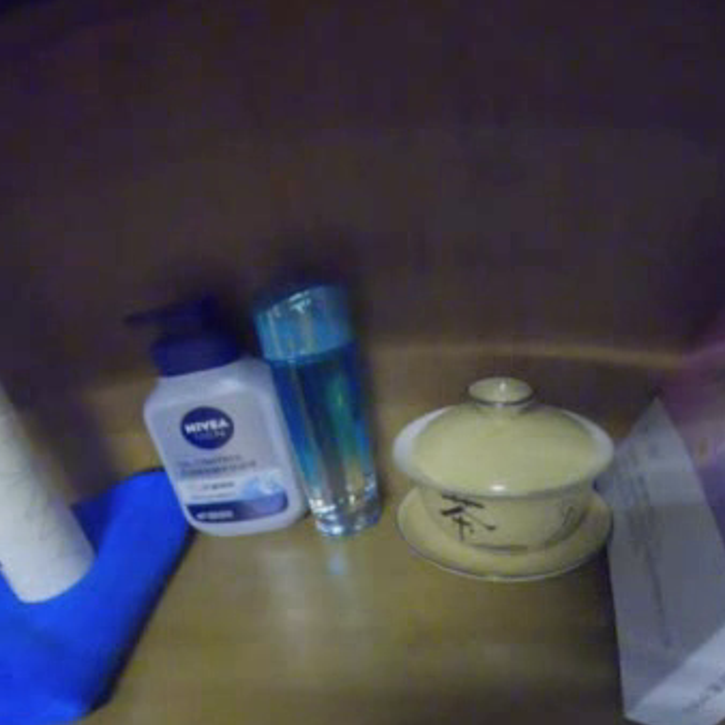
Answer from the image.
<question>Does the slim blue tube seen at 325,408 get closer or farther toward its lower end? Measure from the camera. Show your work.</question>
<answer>Ends: lower 352,535; upper 300,286
Axis, upper to lower (right, down, forward): x=0.13, y=0.93, z=0.35
Result: farther</answer>
